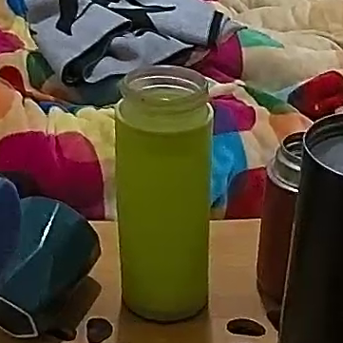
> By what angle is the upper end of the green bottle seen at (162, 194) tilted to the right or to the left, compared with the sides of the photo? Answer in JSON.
{"direction": "none", "degrees": 0}
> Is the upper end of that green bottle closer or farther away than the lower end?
Closer.
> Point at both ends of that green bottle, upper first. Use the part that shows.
(164, 65) and (164, 321)
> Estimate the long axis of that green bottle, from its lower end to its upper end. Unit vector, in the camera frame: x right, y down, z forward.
(0.02, -0.86, -0.50)
